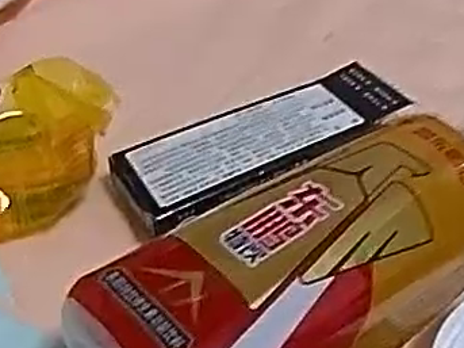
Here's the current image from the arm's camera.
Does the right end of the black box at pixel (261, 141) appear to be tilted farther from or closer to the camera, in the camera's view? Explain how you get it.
Ends: right (402, 79); left (122, 206)
Axis, left to right (right, down, forward): x=0.84, y=-0.39, z=0.37
Result: Farther.
